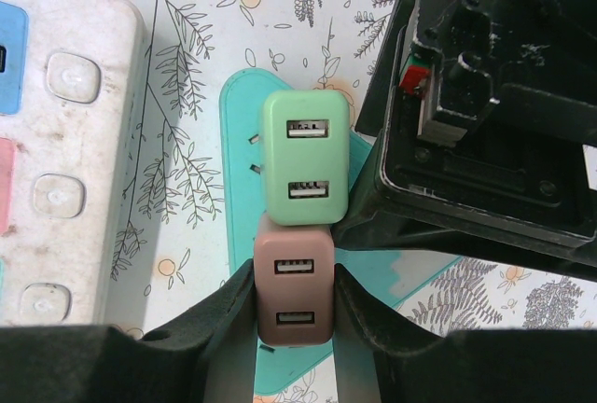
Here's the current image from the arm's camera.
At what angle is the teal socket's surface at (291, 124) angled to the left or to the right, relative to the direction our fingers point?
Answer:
8° right
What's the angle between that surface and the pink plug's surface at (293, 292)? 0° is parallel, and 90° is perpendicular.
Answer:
5°
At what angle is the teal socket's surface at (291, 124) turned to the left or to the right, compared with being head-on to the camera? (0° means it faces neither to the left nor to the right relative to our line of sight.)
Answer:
5° right
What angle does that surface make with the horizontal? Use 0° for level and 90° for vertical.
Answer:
14°
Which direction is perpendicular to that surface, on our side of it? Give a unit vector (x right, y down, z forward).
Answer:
(0.10, 0.22, -0.97)
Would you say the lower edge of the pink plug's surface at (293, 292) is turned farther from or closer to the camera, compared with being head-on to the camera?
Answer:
farther
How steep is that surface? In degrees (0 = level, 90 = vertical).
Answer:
17°
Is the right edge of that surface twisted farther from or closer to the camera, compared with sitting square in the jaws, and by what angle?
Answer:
3° farther
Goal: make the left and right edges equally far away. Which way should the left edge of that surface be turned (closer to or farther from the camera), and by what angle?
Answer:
turn it 2° farther from the camera
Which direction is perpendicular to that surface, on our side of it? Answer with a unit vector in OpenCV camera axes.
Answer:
(0.04, 0.16, -0.99)
